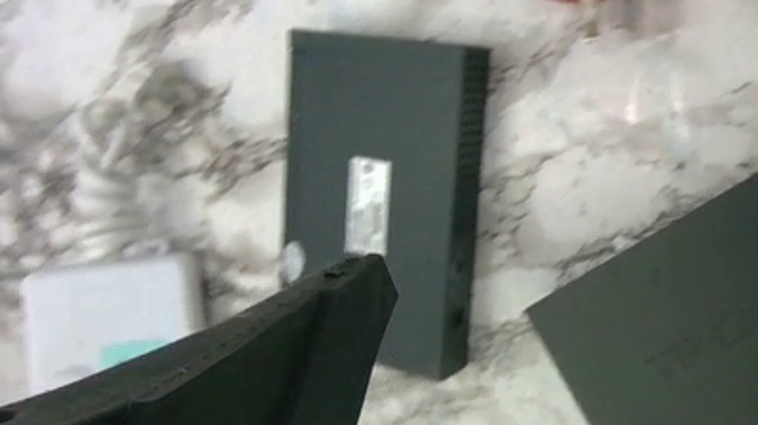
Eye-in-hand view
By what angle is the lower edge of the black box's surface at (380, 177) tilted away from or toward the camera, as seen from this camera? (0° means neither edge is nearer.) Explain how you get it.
Normal (right, down, forward): [-0.61, 0.13, -0.78]
Result: 7 degrees away
